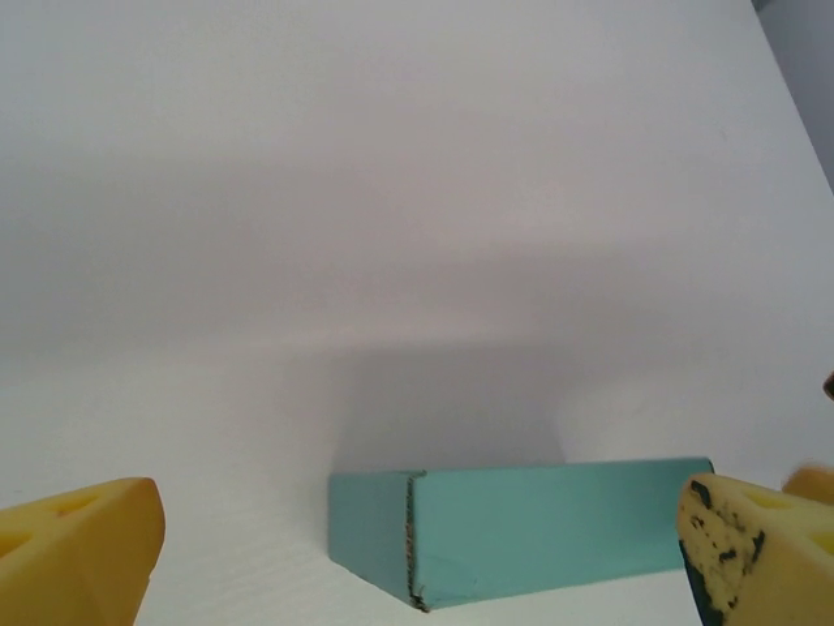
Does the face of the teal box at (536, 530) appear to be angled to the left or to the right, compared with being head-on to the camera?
right
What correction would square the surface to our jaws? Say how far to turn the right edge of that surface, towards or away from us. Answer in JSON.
{"turn": "towards", "degrees": 24}
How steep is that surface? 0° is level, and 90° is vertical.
1°
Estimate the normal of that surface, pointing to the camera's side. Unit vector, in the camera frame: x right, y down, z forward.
(0.40, -0.30, -0.87)
